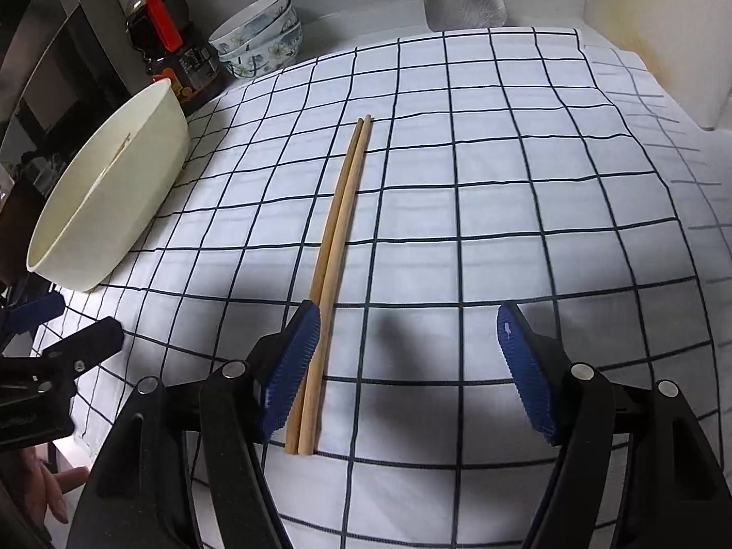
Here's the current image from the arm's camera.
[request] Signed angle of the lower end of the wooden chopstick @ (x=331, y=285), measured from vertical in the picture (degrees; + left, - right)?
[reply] 11
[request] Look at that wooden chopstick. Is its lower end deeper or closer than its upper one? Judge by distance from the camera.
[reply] Closer.
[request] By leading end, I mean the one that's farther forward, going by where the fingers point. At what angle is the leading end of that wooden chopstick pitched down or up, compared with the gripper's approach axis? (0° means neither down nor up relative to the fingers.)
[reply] 41° up.
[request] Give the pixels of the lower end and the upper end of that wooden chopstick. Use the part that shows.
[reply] (x=306, y=454) and (x=369, y=115)
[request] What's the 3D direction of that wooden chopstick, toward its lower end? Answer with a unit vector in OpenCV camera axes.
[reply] x=-0.13, y=0.89, z=-0.43
